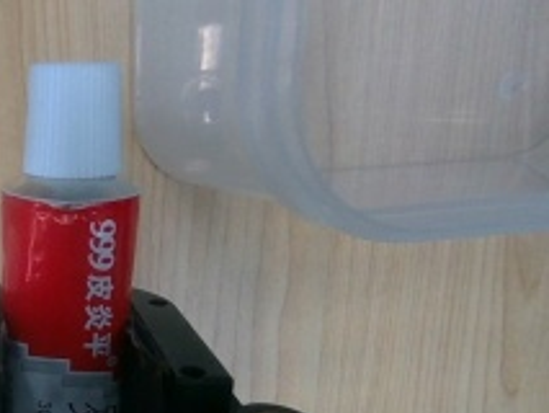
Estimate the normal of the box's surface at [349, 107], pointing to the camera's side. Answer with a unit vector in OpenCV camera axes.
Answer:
x=0.50, y=0.12, z=-0.86
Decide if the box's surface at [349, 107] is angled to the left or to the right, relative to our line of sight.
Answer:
Right
